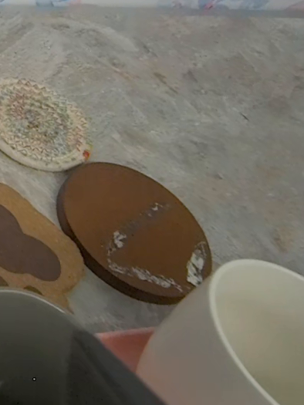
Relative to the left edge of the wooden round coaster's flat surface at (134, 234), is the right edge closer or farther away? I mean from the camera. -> farther away
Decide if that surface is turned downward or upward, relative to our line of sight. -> upward
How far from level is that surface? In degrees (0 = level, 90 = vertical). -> 1°
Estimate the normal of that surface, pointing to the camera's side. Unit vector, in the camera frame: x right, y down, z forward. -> (0.47, -0.59, -0.66)
